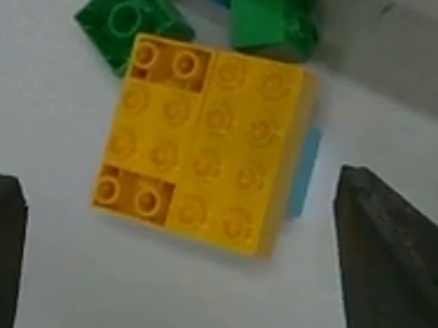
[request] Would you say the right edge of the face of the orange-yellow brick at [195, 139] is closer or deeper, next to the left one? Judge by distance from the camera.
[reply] closer
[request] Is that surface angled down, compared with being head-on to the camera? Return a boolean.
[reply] false
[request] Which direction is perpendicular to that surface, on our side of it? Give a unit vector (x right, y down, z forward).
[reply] x=-0.36, y=-0.12, z=-0.92
